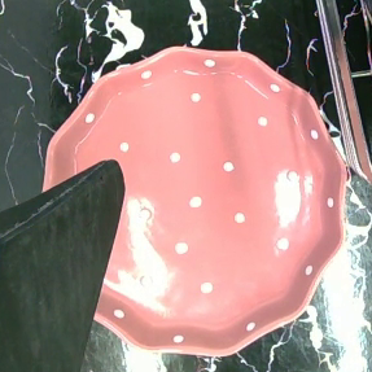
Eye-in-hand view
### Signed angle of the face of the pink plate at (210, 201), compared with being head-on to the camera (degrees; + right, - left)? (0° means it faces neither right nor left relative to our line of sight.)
-2

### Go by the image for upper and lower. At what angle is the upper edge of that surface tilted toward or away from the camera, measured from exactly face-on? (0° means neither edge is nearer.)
4 degrees toward the camera

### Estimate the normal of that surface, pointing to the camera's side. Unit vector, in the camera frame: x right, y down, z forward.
(-0.09, 0.03, -1.00)

